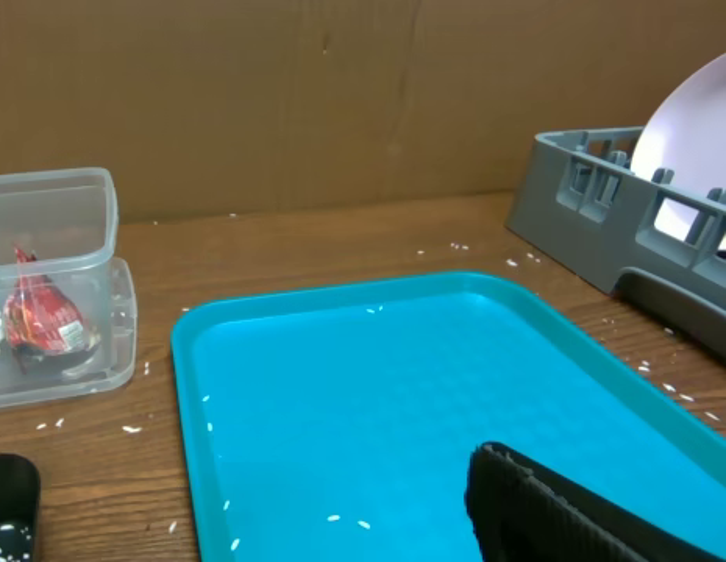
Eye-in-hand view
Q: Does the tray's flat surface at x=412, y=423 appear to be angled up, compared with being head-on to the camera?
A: yep
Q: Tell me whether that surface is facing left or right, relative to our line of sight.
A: right
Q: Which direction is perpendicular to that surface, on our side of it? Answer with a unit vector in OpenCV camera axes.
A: (0.12, -0.86, -0.50)
